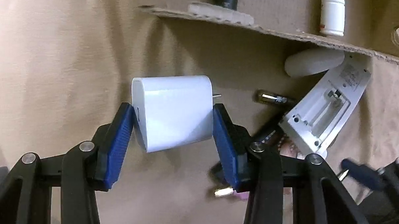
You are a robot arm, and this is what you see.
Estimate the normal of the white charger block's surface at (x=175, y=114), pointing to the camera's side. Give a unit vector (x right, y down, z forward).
x=0.41, y=0.04, z=-0.91
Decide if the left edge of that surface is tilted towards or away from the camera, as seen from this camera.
Towards.
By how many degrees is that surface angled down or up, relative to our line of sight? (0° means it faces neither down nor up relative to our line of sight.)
4° down.
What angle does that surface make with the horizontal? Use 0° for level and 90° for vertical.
16°.
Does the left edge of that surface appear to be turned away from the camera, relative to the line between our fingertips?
No.
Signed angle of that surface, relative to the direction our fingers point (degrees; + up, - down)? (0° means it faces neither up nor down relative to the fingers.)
29
